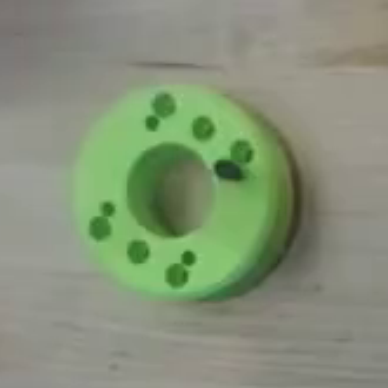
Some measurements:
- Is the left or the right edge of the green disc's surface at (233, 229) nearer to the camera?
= right
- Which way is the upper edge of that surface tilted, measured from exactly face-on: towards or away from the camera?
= away
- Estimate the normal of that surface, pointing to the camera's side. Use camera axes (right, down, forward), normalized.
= [-0.52, -0.16, -0.84]
